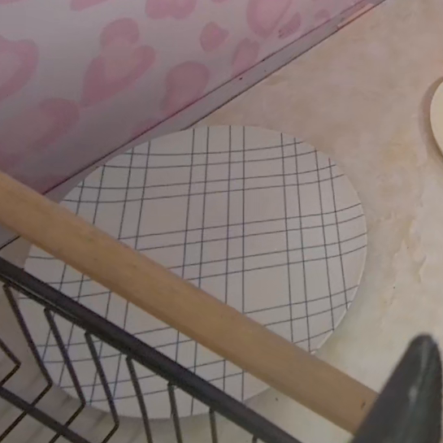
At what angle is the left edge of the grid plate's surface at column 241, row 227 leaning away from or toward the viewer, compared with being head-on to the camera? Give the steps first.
Normal (right, down, forward): x=-0.06, y=-0.55, z=-0.83
Result: 3° away
